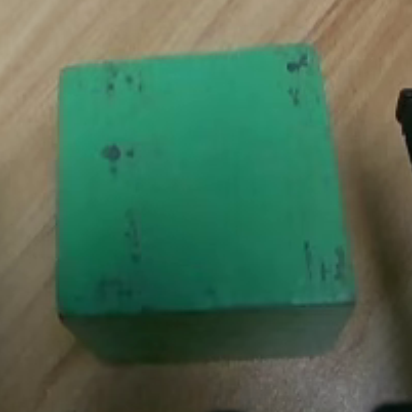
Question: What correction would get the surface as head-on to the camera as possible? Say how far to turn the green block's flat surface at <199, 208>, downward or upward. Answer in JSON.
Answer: {"turn": "down", "degrees": 19}

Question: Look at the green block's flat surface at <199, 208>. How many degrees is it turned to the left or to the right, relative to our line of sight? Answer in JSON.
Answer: {"direction": "left", "degrees": 2}

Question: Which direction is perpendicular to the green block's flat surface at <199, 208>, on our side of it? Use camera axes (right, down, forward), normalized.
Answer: (-0.02, -0.33, -0.94)

